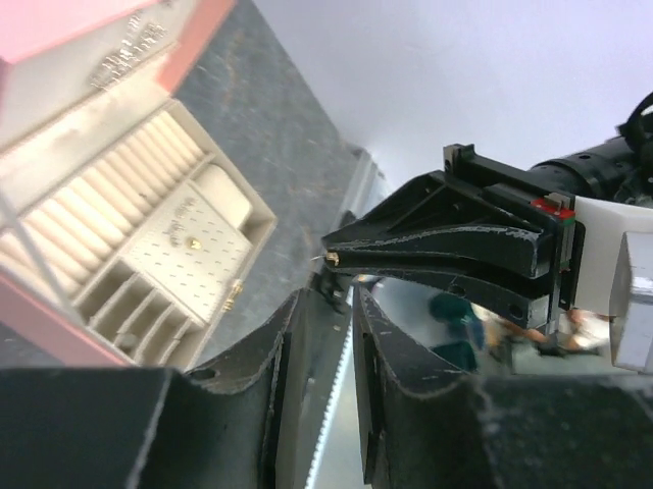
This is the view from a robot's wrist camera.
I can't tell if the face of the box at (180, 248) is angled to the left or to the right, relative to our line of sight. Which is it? Right.
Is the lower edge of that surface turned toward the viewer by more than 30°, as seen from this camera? Nope.
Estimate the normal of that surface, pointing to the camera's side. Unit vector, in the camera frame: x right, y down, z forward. x=0.73, y=-0.31, z=-0.61
